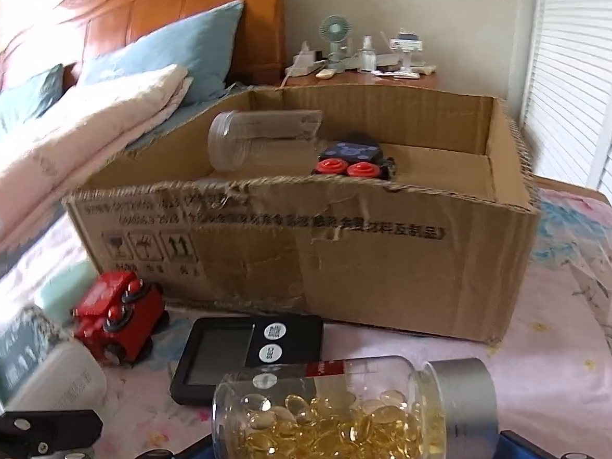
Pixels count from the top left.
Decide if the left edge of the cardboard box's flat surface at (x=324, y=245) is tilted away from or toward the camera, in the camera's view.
away
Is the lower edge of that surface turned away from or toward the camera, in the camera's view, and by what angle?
away by 35 degrees
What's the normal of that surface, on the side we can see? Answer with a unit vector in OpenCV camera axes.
(-0.32, 0.52, -0.79)
